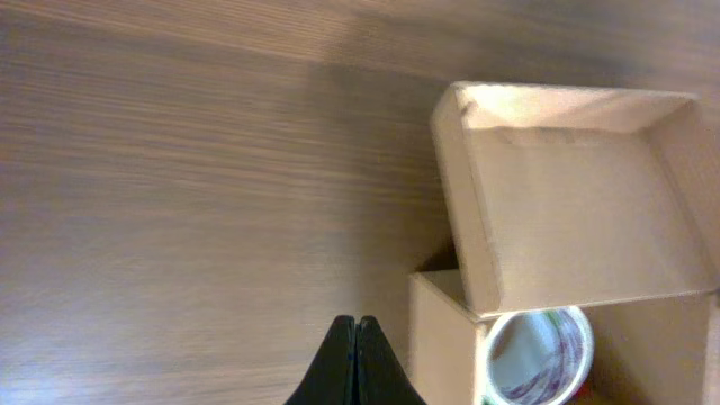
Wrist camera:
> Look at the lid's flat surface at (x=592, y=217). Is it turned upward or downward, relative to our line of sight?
upward
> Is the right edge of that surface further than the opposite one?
yes
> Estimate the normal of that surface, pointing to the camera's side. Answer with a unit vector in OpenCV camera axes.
(0.16, -0.39, -0.91)
